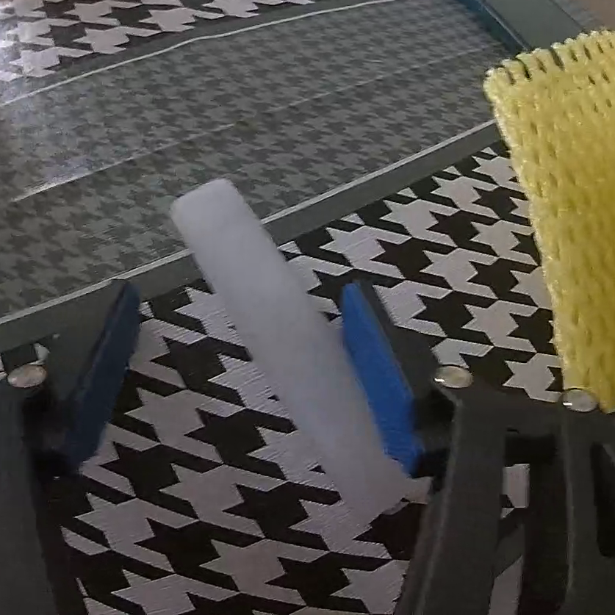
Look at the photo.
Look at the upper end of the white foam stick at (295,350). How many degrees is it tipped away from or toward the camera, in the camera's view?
Away by 8°
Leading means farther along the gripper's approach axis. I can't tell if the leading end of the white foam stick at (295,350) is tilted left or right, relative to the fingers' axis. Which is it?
Left
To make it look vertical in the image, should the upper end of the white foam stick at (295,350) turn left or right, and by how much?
Turn it right by 30°
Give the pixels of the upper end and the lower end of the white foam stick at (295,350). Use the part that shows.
(202,185) and (390,509)
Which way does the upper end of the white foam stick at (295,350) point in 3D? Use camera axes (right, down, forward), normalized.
x=-0.50, y=-0.84, z=0.18
